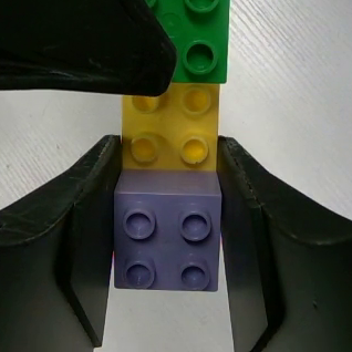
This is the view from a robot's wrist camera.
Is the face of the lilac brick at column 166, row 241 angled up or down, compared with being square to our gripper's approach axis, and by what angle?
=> 43° up
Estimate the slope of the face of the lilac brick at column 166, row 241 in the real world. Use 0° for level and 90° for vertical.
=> 15°
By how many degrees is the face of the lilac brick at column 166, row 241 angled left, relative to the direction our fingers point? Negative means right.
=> -1
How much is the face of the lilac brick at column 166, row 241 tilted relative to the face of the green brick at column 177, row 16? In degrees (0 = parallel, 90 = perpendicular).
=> 2°
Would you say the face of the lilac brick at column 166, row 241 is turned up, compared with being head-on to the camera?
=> No
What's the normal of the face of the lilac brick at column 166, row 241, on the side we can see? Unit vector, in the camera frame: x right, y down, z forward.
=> [0.01, 0.30, -0.95]
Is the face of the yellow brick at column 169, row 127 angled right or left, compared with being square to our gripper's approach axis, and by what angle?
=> 0°
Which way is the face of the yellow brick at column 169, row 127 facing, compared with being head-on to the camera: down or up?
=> Down
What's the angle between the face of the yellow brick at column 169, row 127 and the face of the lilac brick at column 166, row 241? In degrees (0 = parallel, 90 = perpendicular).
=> 2°
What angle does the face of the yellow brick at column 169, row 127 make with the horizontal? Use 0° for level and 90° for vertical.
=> 16°
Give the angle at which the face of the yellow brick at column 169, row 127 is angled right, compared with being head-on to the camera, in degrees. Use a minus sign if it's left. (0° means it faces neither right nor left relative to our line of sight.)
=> -1
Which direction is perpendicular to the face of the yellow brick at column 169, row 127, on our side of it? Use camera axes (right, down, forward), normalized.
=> [0.00, 0.32, -0.95]
